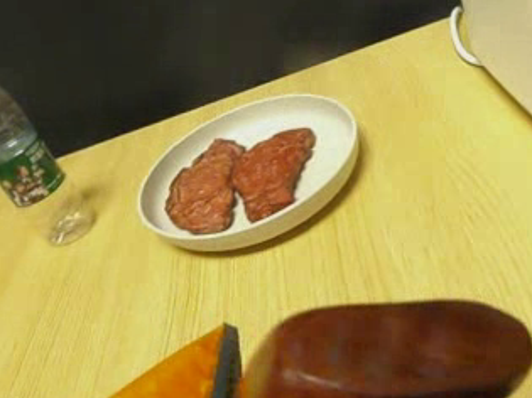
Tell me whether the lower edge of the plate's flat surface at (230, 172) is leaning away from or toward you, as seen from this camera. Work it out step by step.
Normal (right, down, forward): x=-0.41, y=-0.68, z=-0.60
Result: toward

